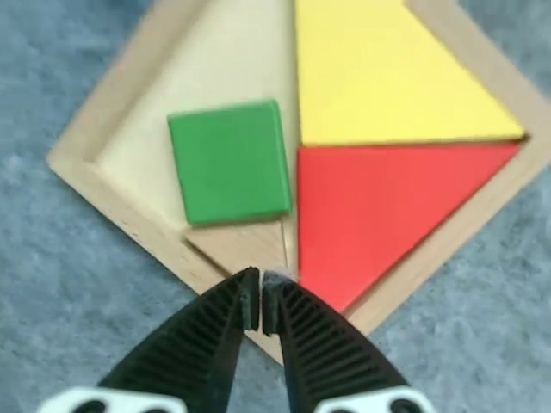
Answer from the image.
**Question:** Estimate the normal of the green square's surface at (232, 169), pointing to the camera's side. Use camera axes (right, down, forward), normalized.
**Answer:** x=-0.09, y=0.19, z=-0.98

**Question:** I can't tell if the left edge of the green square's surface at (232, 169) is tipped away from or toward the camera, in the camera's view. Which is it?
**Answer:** Away

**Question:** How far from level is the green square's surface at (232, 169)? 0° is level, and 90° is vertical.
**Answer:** 3°

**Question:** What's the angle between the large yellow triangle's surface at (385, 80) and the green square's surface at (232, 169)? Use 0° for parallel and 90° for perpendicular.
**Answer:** 2°

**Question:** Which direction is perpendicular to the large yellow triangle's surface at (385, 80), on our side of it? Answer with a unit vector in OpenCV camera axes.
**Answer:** x=-0.07, y=0.20, z=-0.98

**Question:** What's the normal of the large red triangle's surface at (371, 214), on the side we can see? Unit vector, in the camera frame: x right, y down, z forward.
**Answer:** x=-0.07, y=0.21, z=-0.98

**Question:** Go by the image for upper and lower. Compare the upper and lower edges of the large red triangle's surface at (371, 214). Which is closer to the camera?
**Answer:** Upper

